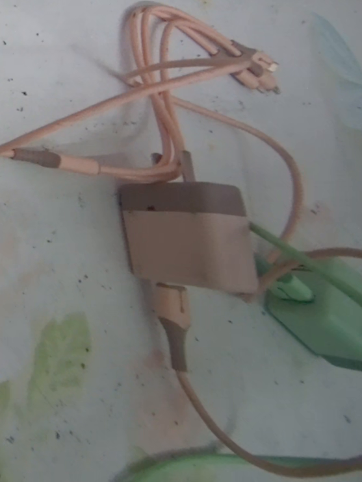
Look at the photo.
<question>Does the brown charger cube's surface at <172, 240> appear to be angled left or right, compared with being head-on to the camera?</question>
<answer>Left</answer>
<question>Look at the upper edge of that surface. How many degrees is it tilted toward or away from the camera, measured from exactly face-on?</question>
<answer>4 degrees toward</answer>
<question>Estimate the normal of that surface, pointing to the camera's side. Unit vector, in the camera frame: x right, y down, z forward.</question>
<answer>(-0.55, 0.06, -0.84)</answer>
